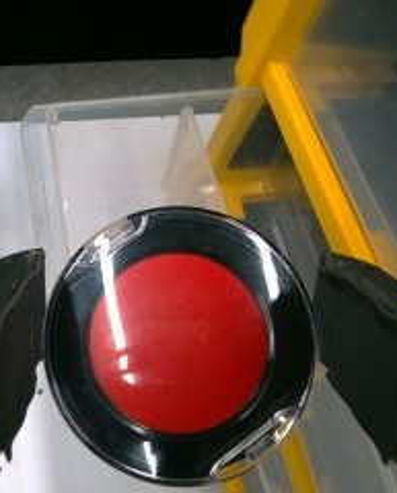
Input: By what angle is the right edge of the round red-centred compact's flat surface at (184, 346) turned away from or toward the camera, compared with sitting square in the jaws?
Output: 3 degrees toward.
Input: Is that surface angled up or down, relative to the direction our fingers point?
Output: Up.
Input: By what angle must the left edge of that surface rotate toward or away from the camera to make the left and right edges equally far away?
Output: Turn it 4 degrees away from the camera.
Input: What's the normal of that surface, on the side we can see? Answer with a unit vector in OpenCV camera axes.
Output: [0.10, -0.28, -0.95]
